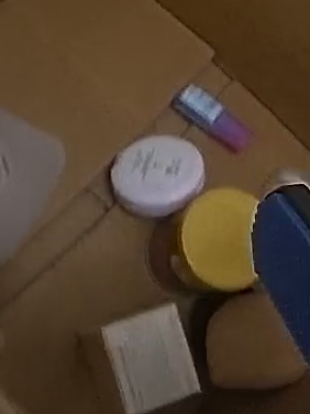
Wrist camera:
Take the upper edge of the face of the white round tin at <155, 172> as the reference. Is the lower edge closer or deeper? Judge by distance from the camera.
Closer.
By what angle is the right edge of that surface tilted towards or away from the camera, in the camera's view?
Towards the camera by 5 deg.
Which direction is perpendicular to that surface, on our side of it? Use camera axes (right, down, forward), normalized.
(-0.06, -0.56, -0.83)
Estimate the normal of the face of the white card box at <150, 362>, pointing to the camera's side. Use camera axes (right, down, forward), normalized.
(0.32, -0.23, -0.92)
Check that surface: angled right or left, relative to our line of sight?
Right.
